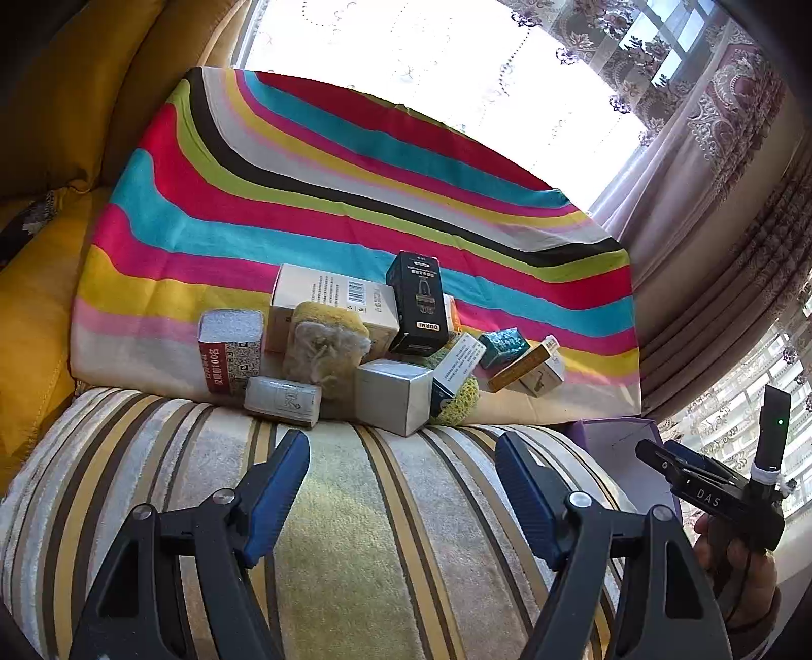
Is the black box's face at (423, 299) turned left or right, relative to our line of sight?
right
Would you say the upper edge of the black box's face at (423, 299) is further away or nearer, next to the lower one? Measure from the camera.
further away
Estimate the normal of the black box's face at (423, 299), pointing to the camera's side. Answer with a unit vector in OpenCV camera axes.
(0.39, -0.42, -0.82)
